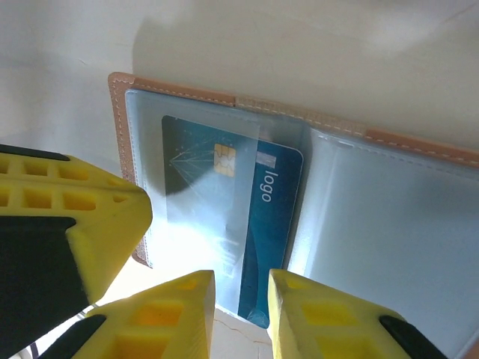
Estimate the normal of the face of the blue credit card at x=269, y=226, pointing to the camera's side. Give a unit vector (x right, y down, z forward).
[-0.50, 0.36, -0.79]
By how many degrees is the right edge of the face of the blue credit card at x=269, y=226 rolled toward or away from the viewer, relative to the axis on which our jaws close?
Toward by 30 degrees.
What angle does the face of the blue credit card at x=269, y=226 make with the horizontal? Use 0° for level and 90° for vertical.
2 degrees.
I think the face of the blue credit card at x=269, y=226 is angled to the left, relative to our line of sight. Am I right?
Yep.
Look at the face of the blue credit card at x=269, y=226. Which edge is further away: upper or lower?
Lower.
